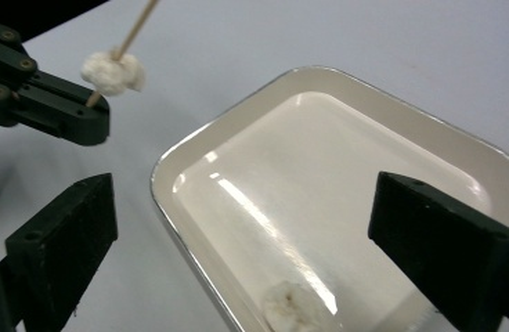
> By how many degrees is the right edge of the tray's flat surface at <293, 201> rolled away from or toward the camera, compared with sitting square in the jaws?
14° toward the camera.
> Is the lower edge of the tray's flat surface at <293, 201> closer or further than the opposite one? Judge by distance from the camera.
Closer.
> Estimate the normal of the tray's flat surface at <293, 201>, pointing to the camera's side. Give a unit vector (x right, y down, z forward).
(-0.14, -0.59, -0.79)
